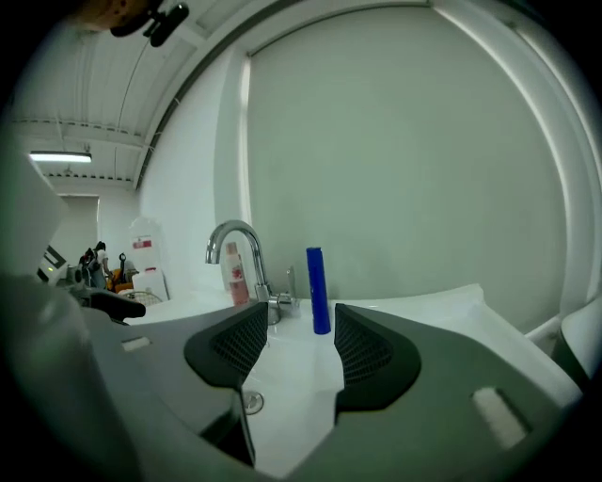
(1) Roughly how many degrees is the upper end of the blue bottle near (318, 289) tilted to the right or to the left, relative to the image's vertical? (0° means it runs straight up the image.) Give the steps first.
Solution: Ends: upper (313, 247); lower (323, 334)
Result: 7° left.
